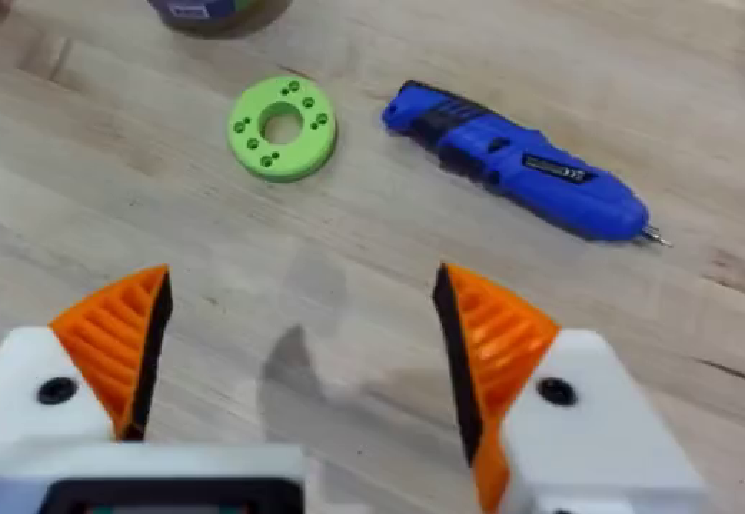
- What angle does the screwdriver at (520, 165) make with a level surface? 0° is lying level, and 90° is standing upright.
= 4°
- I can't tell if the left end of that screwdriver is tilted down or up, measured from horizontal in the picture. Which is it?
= Up
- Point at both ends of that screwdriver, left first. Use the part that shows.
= (392, 96) and (669, 245)
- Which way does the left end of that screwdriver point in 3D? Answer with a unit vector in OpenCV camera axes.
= (-0.83, -0.54, 0.14)
